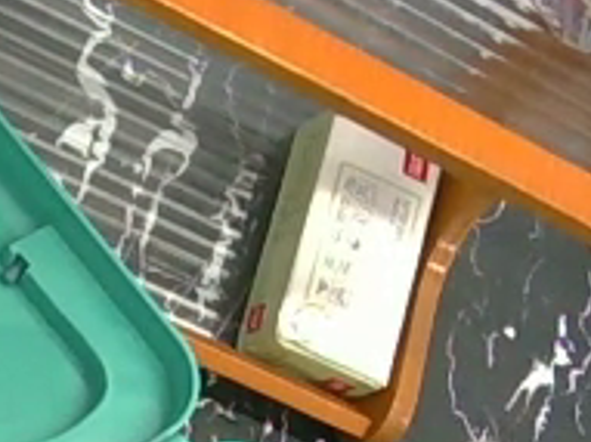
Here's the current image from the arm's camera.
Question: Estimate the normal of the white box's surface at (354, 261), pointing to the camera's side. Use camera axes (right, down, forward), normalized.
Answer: (0.49, -0.27, -0.83)

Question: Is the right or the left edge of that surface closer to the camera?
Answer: Left

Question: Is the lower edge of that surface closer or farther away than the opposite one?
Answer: Closer

